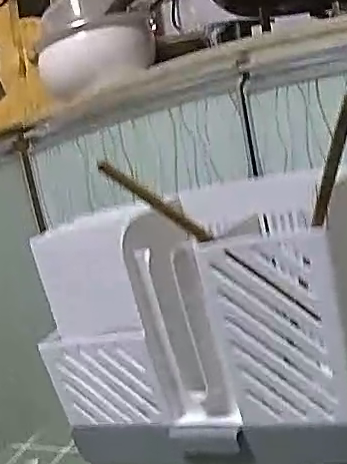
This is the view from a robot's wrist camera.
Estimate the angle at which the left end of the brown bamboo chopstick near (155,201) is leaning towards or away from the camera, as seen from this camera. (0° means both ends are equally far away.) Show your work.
Ends: left (97,162); right (212,240)
Axis, right to left (right, down, forward): (-0.81, -0.56, -0.19)
Result: Towards the camera by 8 degrees.
